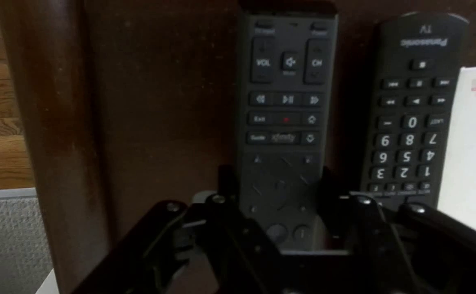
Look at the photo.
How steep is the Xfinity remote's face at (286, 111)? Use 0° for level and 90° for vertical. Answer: 1°.
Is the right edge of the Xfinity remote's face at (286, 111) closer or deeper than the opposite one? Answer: Deeper.
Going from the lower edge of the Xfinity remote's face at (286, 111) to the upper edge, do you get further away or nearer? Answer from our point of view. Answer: Nearer.
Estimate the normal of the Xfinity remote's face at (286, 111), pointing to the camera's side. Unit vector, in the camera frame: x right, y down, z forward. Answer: x=0.10, y=0.28, z=-0.95
